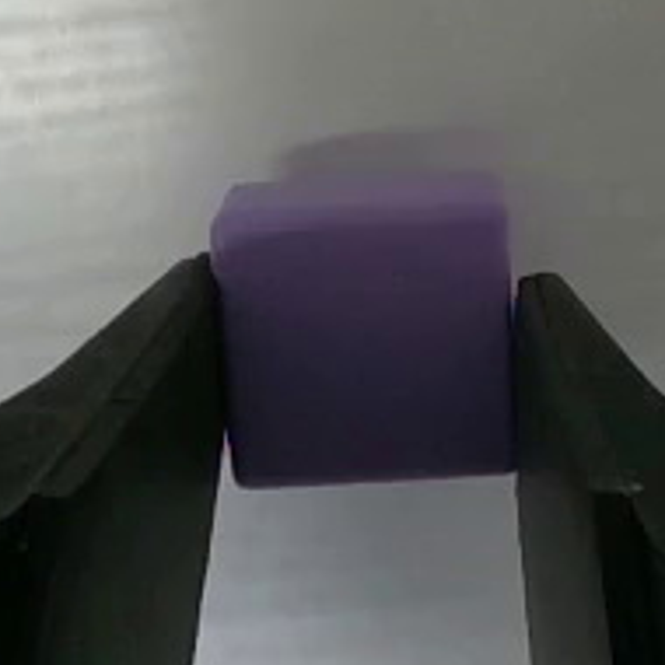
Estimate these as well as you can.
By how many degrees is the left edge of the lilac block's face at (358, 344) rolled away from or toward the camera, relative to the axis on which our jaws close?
Toward by 2°.
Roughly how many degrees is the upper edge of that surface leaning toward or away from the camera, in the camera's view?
Toward by 18°.
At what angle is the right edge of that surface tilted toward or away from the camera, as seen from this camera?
Toward by 1°.
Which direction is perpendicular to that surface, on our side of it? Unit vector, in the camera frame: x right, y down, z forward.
[-0.04, 0.31, -0.95]
